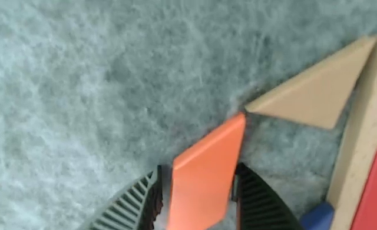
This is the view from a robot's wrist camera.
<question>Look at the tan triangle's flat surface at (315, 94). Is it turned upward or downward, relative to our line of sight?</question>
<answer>down</answer>
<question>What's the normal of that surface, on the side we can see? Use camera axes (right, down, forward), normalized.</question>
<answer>(0.03, 0.36, -0.93)</answer>
